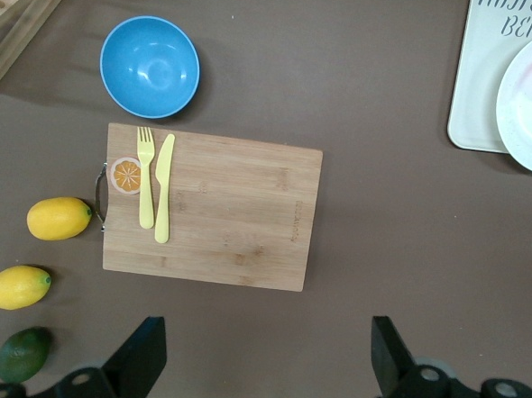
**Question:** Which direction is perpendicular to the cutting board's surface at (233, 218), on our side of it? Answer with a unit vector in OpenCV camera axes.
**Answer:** [-0.04, 0.19, -0.98]

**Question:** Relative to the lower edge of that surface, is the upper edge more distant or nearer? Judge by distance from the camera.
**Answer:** Nearer.

